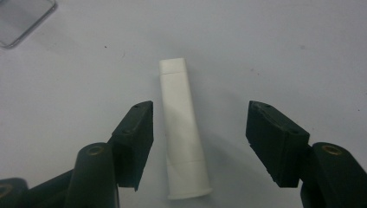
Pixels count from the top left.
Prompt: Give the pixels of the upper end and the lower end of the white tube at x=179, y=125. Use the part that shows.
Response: x=172, y=59 and x=188, y=197

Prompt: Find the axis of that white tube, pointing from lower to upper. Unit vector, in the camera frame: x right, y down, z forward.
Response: x=-0.12, y=-0.93, z=0.34

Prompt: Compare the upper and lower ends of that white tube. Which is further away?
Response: The upper end.

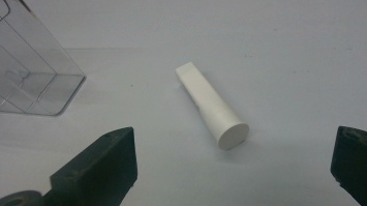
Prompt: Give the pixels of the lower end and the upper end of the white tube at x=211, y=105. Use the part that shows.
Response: x=238, y=144 and x=182, y=64

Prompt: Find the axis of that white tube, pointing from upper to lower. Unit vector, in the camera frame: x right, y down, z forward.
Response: x=0.37, y=0.63, z=-0.69

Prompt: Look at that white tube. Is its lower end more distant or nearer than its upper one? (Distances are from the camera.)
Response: Nearer.

